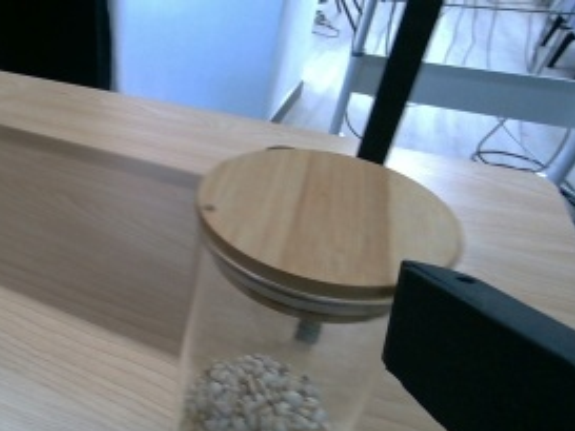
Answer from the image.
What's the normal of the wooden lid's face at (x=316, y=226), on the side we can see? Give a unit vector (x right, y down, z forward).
[0.17, -0.83, -0.54]
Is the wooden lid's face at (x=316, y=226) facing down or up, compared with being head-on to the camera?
up
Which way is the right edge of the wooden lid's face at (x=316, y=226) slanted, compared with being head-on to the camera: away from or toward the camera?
away
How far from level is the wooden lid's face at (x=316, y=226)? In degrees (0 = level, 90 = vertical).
2 degrees
